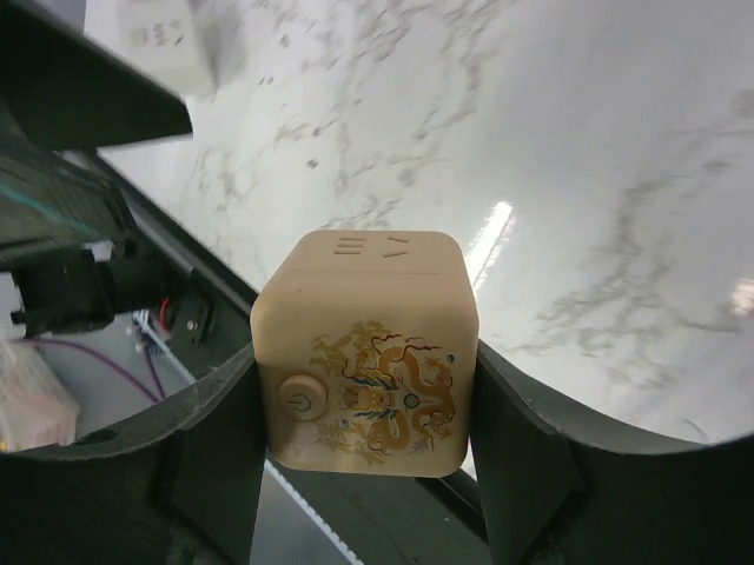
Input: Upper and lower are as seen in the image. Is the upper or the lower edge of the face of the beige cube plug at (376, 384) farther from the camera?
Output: lower
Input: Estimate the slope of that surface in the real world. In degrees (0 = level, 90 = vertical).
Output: 33°
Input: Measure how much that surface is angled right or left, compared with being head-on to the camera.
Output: 4° left
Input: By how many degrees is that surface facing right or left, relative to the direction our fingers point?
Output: 4° left
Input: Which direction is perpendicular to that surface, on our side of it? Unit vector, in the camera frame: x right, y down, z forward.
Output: x=-0.06, y=0.34, z=-0.94
